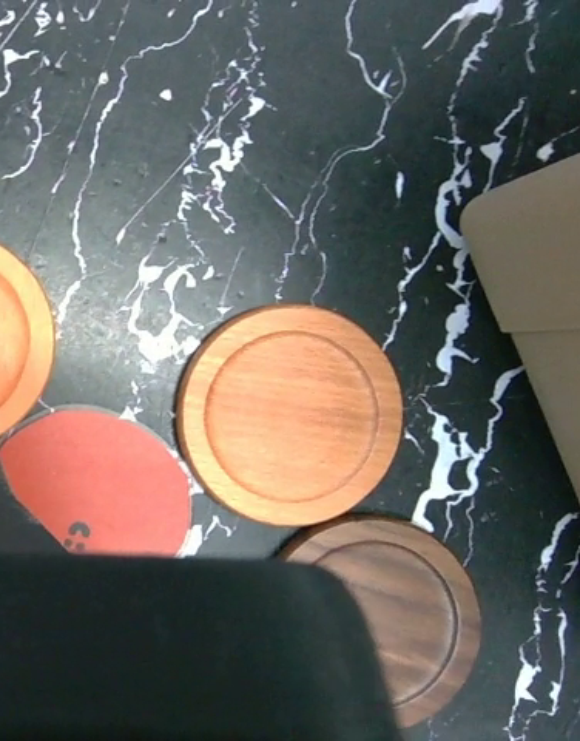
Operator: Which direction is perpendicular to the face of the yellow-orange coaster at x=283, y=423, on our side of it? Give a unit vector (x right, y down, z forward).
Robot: [0.38, 0.01, -0.93]
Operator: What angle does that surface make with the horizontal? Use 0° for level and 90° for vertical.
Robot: 1°
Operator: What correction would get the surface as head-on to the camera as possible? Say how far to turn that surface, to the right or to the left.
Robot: turn it 22° left
